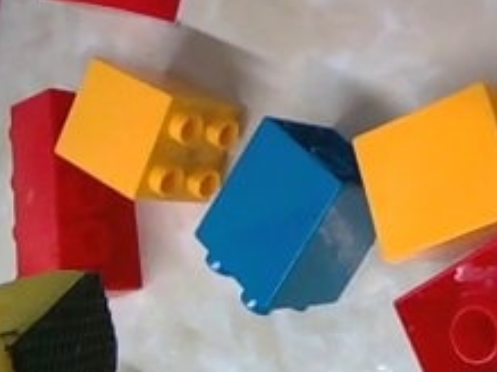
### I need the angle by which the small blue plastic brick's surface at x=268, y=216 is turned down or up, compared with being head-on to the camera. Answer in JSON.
{"direction": "up", "degrees": 2}

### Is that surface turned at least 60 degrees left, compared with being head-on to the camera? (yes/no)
No.

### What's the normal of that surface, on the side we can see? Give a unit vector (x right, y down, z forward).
(-0.64, -0.05, -0.77)

